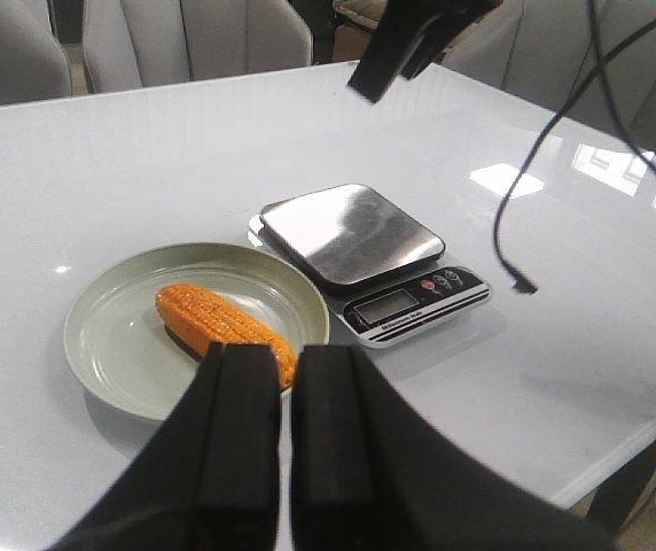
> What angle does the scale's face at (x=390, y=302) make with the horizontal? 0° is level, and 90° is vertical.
6 deg
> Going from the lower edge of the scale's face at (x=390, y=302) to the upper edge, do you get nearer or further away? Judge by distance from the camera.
further away
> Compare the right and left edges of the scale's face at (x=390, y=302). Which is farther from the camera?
right
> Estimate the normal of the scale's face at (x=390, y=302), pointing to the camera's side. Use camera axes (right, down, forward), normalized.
x=0.17, y=-0.73, z=-0.67
